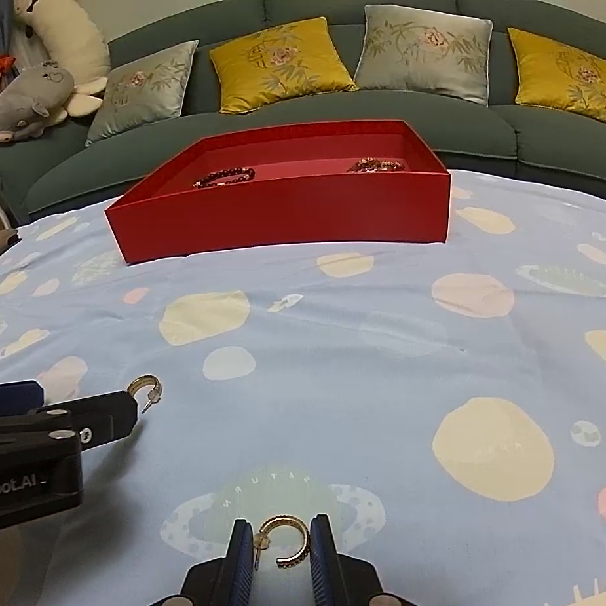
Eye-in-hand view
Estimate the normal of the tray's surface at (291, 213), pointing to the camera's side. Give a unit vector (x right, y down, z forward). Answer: (-0.11, 0.59, -0.80)
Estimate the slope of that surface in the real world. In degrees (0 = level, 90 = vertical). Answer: 89°
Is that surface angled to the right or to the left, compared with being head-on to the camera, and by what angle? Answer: 8° left
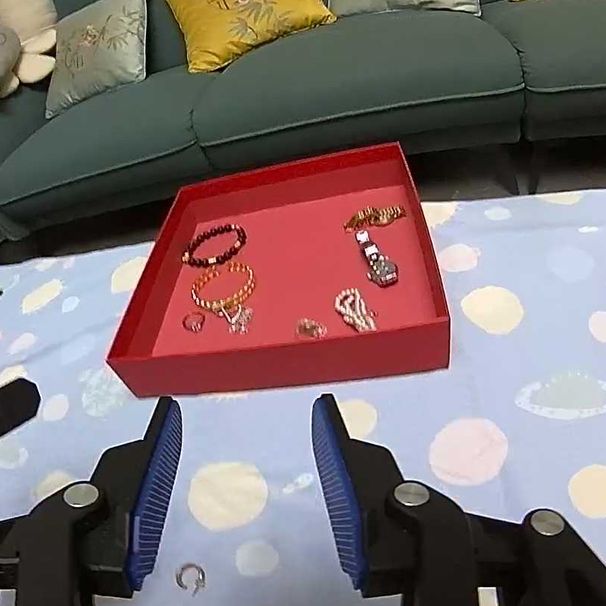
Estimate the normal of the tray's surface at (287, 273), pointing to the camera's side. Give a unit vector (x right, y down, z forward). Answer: (-0.24, -0.69, -0.69)
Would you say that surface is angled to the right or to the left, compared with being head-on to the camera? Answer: Left
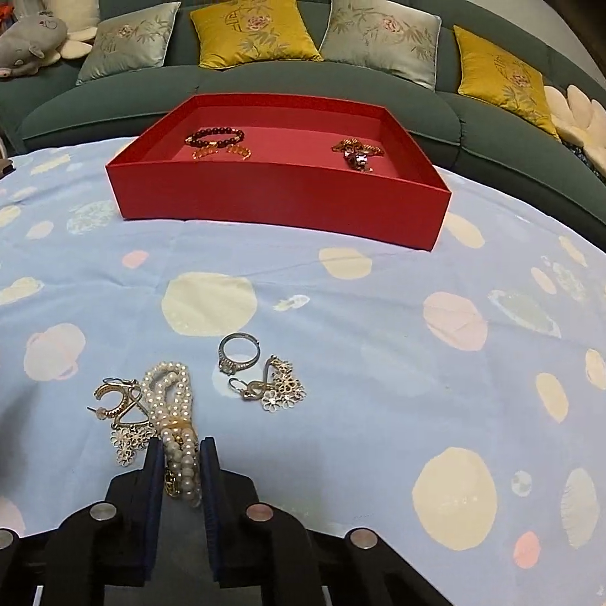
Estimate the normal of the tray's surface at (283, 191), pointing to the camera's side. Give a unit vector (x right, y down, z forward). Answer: (-0.09, 0.73, -0.68)
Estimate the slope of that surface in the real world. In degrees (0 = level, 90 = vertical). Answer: 89°
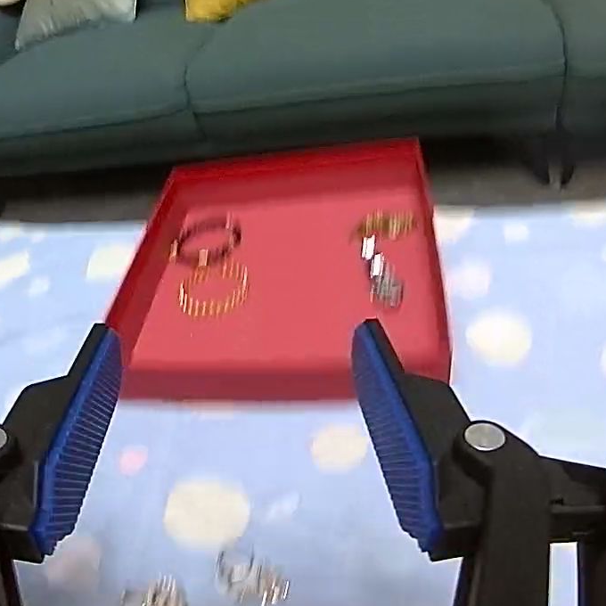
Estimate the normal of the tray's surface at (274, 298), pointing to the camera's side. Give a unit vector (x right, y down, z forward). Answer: (-0.17, -0.68, -0.72)
